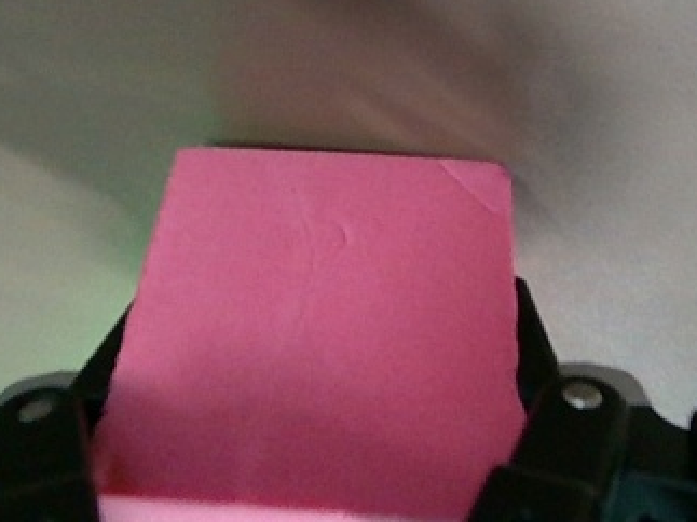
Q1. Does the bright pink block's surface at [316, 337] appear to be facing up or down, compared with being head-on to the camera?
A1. Up

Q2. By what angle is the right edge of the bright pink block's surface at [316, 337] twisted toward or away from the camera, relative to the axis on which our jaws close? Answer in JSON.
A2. {"direction": "none", "degrees": 0}

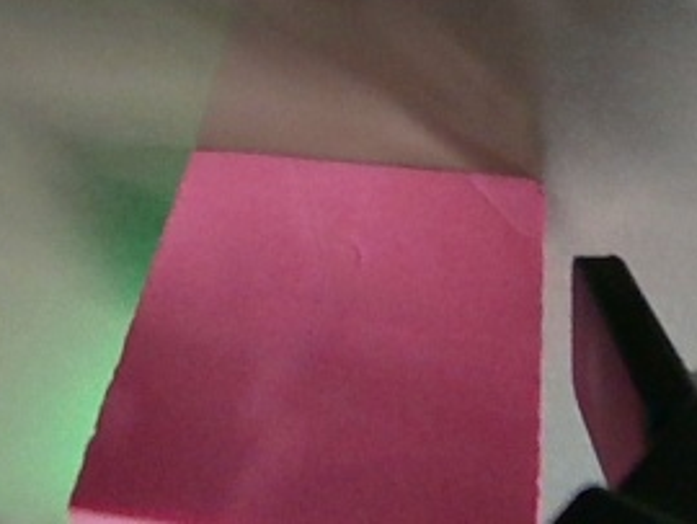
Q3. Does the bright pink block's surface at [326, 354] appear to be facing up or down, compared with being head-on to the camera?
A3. Up

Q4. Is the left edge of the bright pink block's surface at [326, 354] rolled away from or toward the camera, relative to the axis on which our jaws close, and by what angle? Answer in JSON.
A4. {"direction": "away", "degrees": 3}

